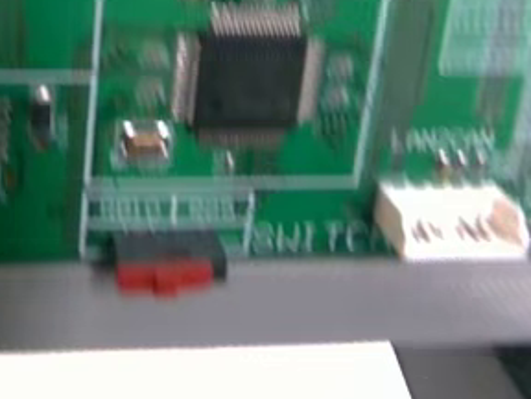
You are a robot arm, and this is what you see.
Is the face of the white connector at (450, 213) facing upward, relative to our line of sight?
yes
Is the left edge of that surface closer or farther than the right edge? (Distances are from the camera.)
closer
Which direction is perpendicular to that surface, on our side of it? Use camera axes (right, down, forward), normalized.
(0.35, -0.37, -0.86)
